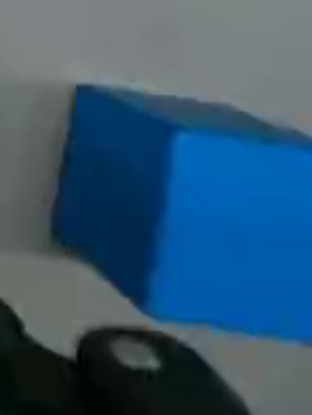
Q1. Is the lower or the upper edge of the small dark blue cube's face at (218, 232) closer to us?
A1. the upper edge

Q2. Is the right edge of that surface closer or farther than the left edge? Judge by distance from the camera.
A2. farther

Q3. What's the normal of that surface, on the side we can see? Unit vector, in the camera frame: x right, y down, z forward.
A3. x=0.47, y=0.28, z=-0.83

